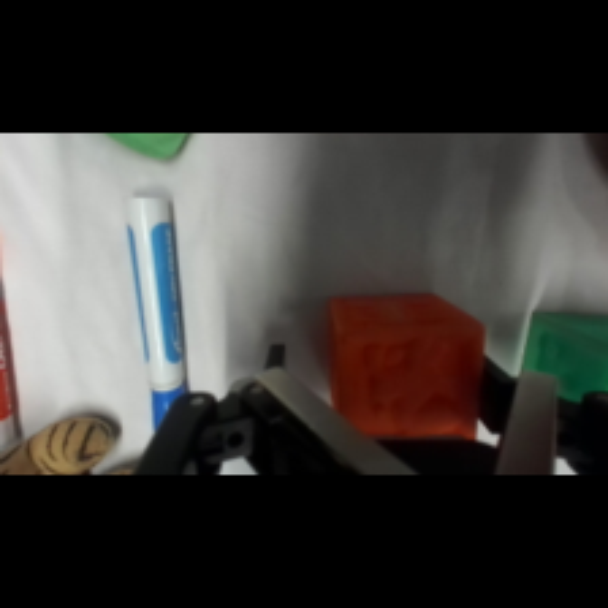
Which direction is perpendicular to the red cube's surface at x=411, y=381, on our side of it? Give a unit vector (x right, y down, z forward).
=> [0.01, 0.20, -0.98]
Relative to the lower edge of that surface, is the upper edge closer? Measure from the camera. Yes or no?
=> yes
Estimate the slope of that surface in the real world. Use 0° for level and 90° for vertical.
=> 2 degrees
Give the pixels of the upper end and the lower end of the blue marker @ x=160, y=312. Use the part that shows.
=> x=148, y=198 and x=172, y=423
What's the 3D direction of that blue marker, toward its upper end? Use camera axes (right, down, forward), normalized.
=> [0.01, -0.97, -0.24]
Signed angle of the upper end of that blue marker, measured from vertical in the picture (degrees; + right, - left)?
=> -6
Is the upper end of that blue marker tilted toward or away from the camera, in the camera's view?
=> toward the camera
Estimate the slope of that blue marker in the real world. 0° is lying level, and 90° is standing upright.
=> 1 degree
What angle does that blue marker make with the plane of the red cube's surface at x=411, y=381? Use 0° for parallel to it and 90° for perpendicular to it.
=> 2 degrees
